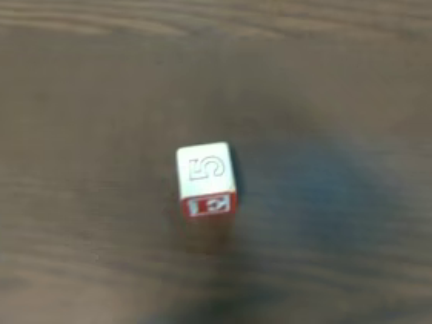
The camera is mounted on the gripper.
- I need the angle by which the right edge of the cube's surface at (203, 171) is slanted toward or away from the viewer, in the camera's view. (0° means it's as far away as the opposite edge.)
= toward the viewer by 3 degrees
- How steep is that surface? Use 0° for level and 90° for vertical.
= 1 degree
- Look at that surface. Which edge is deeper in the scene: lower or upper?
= the upper edge
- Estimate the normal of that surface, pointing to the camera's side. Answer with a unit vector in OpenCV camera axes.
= (-0.03, -0.44, -0.90)
